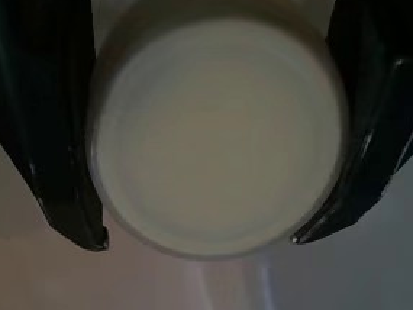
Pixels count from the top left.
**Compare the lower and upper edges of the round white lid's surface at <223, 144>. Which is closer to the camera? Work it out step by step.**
Normal (right, down, forward): [0.13, 0.38, -0.92]
Result: upper

